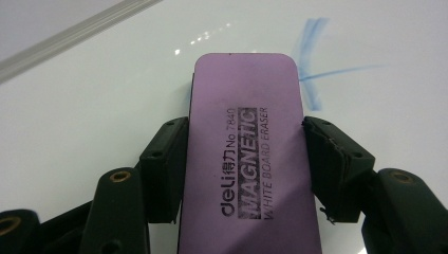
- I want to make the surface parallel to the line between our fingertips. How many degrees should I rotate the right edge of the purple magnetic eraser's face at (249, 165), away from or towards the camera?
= Turn it 1 deg away from the camera.
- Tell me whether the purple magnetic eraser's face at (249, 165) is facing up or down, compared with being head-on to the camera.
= Up.
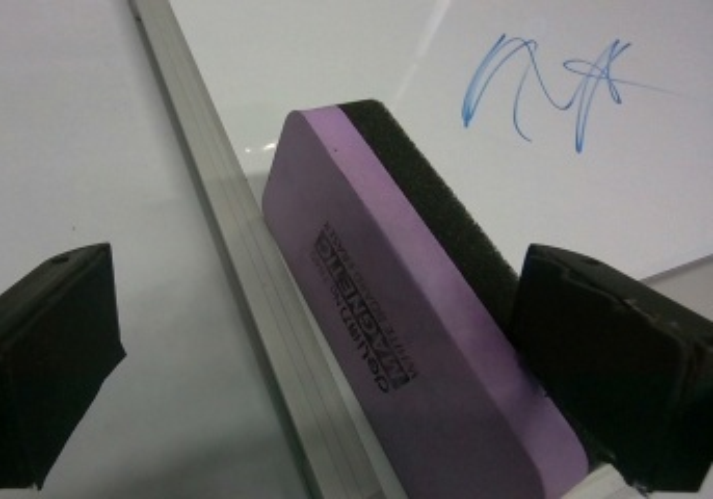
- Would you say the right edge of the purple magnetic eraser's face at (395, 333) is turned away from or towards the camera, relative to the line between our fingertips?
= Towards.
